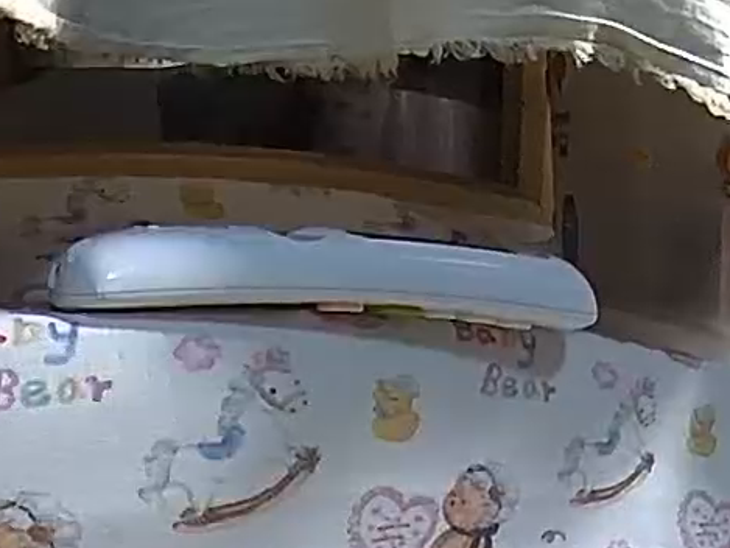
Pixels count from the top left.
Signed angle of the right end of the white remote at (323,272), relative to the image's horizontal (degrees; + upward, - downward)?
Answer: -3
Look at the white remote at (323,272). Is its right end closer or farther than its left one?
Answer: Farther.
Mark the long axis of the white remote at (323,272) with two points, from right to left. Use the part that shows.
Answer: (599,304) and (46,278)
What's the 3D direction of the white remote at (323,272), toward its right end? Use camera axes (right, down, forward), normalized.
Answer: [0.91, 0.05, 0.42]
